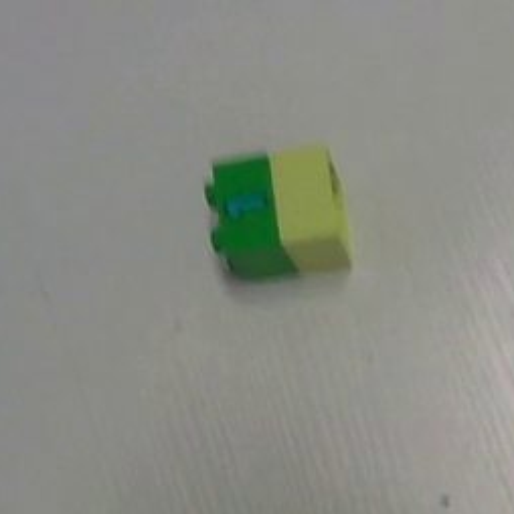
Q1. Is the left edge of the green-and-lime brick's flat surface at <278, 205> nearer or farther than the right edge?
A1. Farther

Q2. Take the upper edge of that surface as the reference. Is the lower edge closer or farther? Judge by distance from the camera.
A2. Closer

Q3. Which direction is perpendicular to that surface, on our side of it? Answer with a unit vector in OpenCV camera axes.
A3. (-0.26, -0.33, -0.91)

